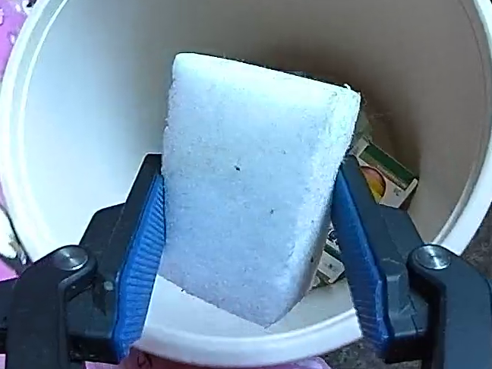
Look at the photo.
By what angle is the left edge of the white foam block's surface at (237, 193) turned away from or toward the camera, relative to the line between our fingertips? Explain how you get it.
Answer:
Normal (right, down, forward): [-0.39, 0.20, -0.90]
Line between the fingertips: [1.00, 0.00, 0.01]
Result: 23 deg away
